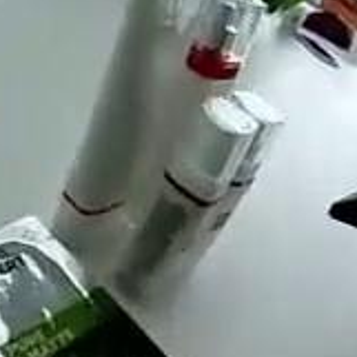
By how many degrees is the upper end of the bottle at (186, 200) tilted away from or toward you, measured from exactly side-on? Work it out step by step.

Ends: upper (231, 99); lower (134, 297)
Axis, lower to upper (right, down, forward): x=0.39, y=-0.81, z=-0.45
Result: 30 degrees toward

